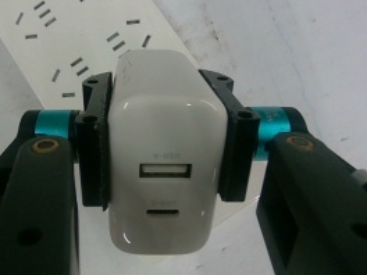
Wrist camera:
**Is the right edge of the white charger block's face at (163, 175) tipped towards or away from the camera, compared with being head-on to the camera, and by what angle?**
away by 5 degrees

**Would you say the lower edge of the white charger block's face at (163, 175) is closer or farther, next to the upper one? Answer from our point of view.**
farther

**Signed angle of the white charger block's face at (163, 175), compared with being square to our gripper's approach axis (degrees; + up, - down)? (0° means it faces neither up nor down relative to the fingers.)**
-2

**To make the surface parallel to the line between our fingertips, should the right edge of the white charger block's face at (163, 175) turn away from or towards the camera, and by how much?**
turn it away from the camera by 1 degree

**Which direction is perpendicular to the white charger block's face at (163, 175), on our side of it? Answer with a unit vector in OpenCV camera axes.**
x=0.14, y=0.42, z=-0.90

